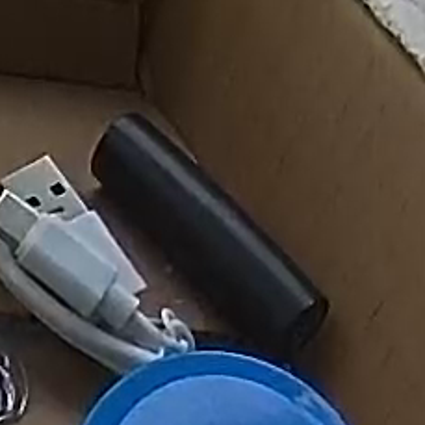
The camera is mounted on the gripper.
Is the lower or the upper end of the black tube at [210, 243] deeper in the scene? Upper
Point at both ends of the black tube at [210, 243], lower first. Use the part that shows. [305, 364] and [107, 129]
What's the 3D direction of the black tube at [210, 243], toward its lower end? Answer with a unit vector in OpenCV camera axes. (0.62, 0.64, -0.46)
